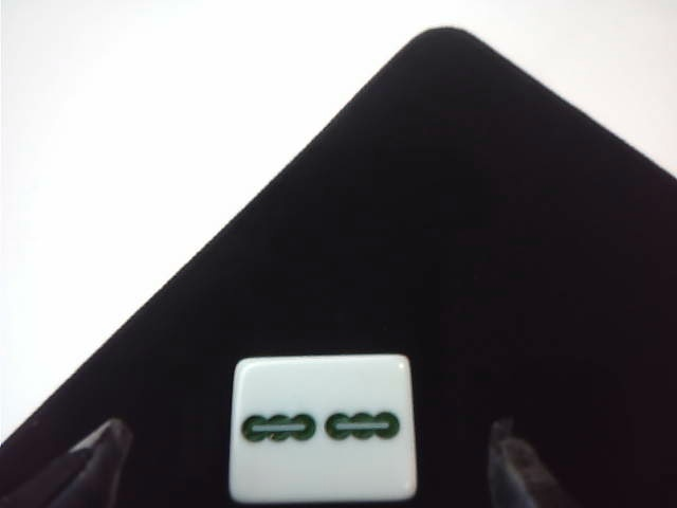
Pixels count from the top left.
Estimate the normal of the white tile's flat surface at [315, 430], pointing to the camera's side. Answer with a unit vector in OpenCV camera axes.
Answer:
(-0.05, -0.23, -0.97)
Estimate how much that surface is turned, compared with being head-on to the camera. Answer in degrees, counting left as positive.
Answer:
5
